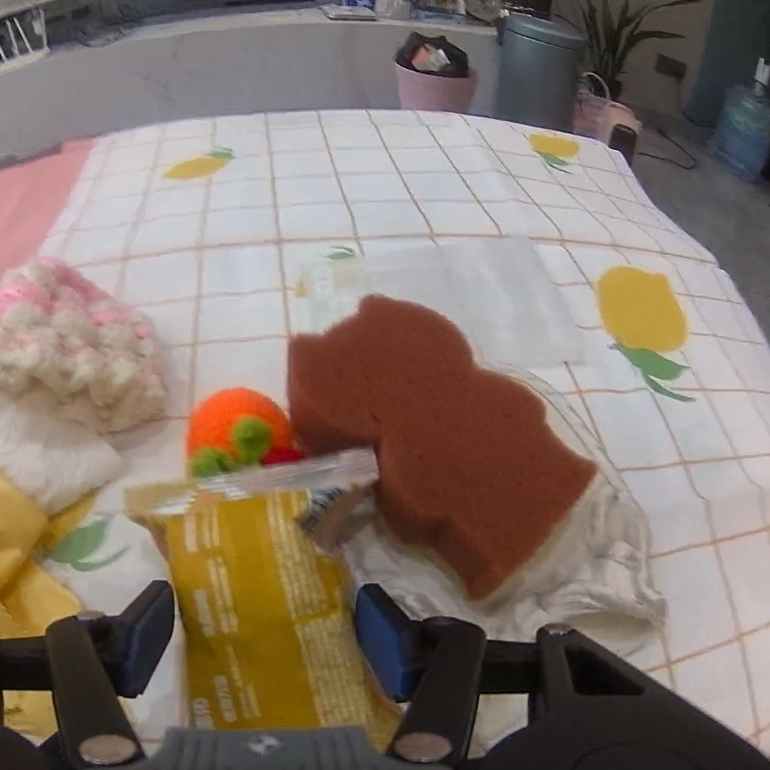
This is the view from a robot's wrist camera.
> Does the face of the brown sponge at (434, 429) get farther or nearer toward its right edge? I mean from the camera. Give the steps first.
Normal (right, down, forward): [0.10, -0.61, -0.78]
Result: Farther.
